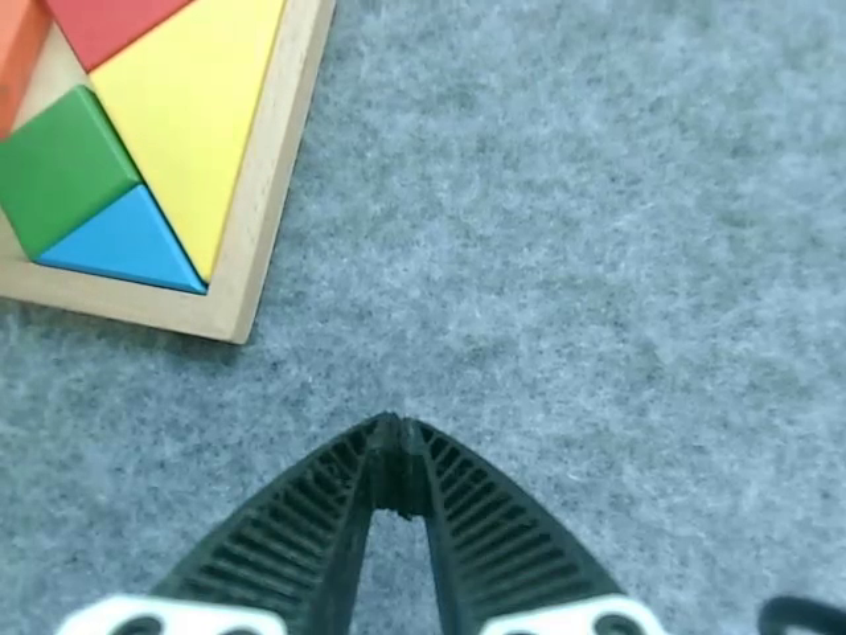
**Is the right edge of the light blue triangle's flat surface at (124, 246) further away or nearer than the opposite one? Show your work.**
Normal (right, down, forward): (-0.17, -0.16, -0.97)
Result: nearer

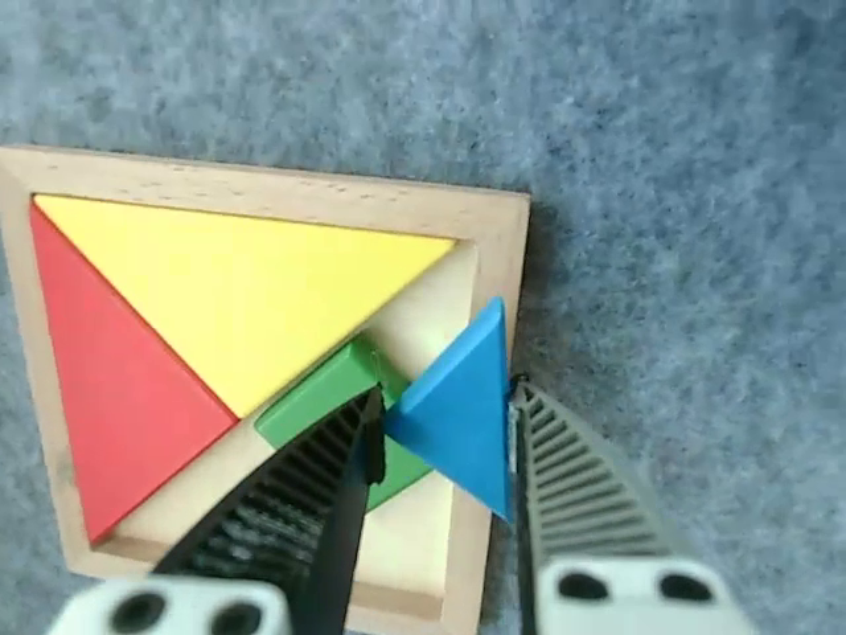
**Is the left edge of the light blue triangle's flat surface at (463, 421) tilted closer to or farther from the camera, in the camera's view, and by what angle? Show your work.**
Normal (right, down, forward): (-0.11, 0.36, -0.93)
Result: 4° farther from the camera

